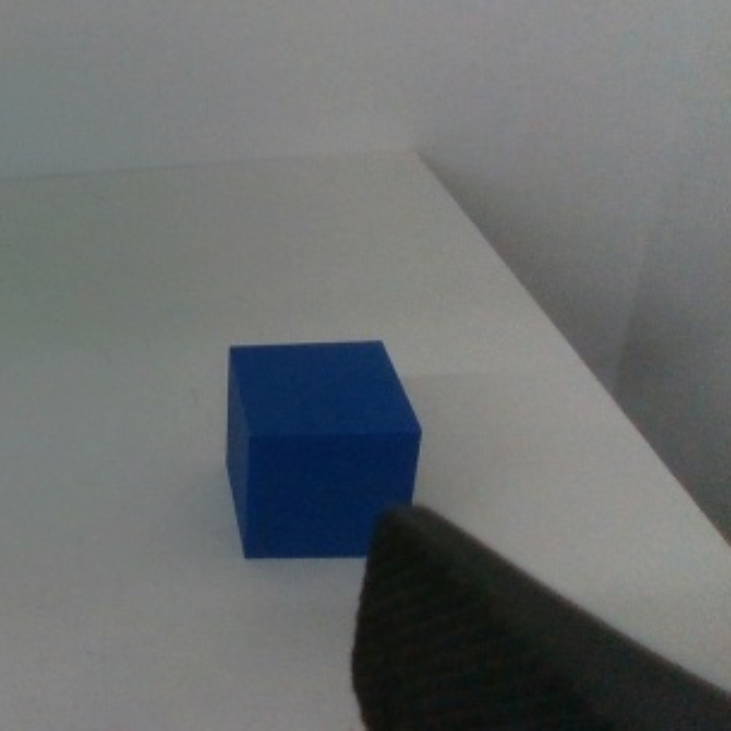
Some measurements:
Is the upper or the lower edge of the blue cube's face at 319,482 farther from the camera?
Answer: The lower edge
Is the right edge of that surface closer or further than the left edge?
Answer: Further
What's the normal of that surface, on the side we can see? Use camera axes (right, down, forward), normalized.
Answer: (0.22, 0.54, -0.81)
